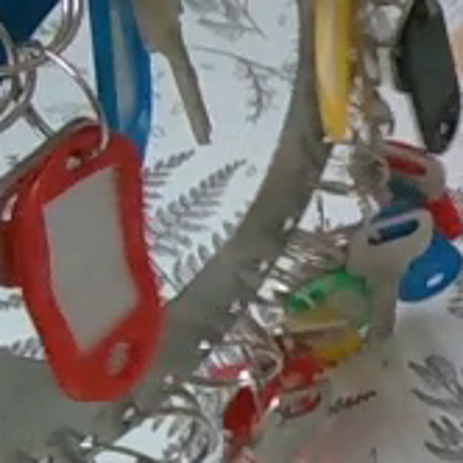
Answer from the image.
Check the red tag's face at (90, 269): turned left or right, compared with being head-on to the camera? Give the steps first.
Normal (right, down, forward): x=0.79, y=0.25, z=-0.56
Result: right
